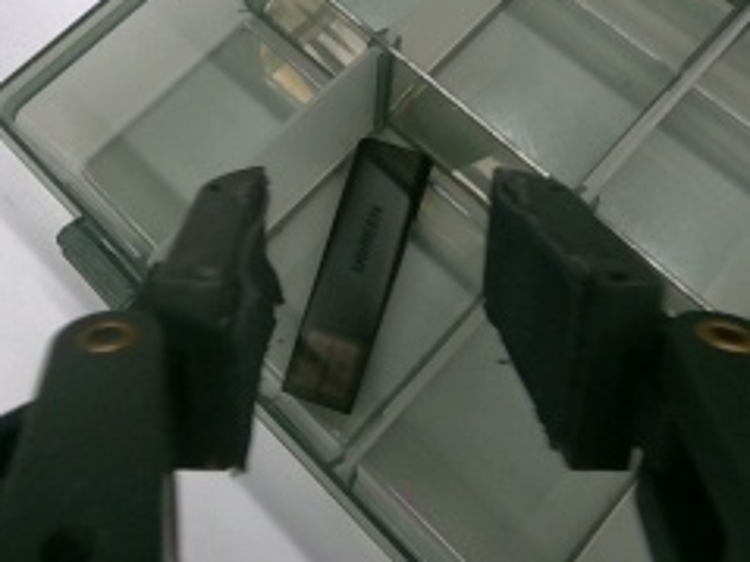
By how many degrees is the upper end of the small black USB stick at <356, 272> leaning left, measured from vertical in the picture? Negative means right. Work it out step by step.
Ends: upper <397, 145>; lower <313, 404>
Result: -18
